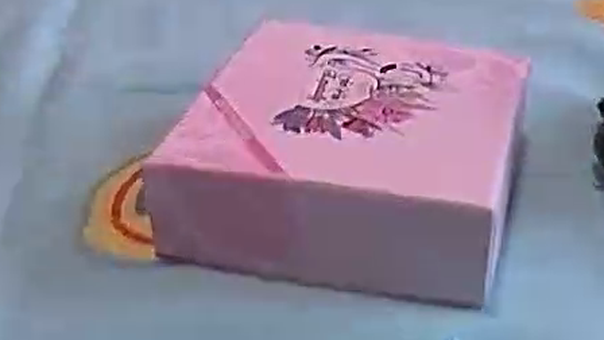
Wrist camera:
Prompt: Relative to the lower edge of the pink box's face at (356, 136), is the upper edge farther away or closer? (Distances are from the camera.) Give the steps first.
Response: Normal (right, down, forward): x=-0.04, y=-0.82, z=-0.56
Result: farther away

